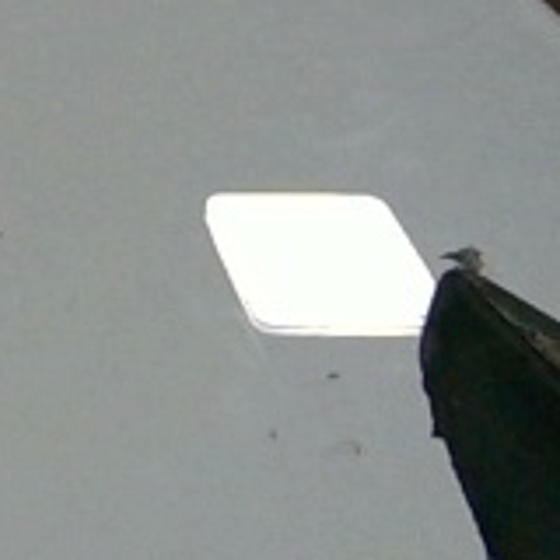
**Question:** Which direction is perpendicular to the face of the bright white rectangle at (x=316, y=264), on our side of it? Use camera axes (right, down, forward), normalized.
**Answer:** [0.22, -0.77, -0.60]

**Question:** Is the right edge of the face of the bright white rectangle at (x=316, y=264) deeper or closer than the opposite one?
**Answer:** deeper

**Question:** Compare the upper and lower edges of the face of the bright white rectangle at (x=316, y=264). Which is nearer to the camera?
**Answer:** lower

